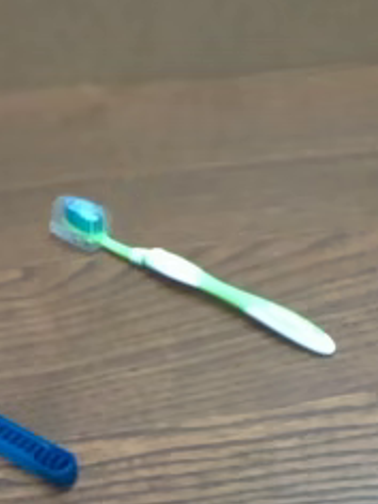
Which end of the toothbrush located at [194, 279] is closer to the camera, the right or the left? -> right
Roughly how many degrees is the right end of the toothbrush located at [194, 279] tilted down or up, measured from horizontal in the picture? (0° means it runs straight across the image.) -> 24 degrees down
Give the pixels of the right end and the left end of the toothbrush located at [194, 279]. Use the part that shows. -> [337, 343] and [48, 213]
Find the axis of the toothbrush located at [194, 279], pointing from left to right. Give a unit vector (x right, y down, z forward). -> (0.76, 0.34, -0.55)
